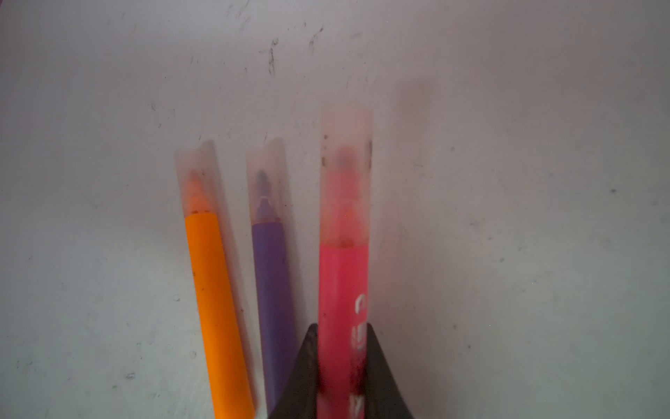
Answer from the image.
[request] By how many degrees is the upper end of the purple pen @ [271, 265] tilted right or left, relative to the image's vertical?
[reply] 6 degrees left
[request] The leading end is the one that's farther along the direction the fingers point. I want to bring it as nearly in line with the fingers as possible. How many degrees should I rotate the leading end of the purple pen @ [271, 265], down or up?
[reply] turn it 51 degrees down
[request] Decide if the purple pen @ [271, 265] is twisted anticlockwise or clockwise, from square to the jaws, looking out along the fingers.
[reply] anticlockwise
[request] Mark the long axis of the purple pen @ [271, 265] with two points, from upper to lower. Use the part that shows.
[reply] [259, 148] and [286, 407]
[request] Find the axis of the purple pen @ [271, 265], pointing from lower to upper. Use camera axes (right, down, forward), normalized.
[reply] x=-0.17, y=-0.97, z=0.19
